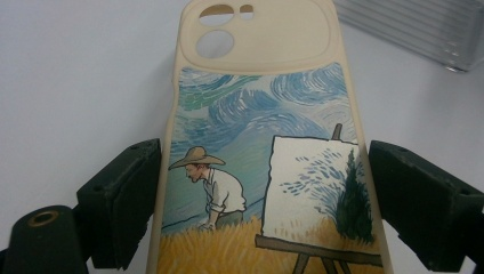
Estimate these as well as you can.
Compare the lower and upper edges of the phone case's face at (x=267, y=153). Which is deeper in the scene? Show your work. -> Normal (right, down, forward): x=0.00, y=-0.41, z=-0.91
Result: The upper edge
